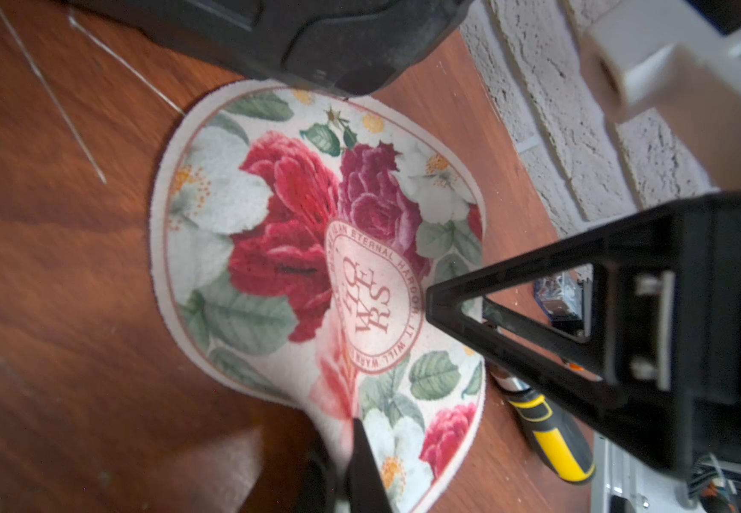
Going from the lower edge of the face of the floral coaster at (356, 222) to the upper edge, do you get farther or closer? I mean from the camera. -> farther
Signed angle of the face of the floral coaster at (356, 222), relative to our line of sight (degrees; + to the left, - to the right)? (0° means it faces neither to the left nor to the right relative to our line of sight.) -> -41
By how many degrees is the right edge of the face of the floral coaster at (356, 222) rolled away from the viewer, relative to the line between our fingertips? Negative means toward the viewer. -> 36
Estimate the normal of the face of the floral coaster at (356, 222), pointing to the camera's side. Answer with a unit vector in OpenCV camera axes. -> (0.66, -0.22, -0.72)
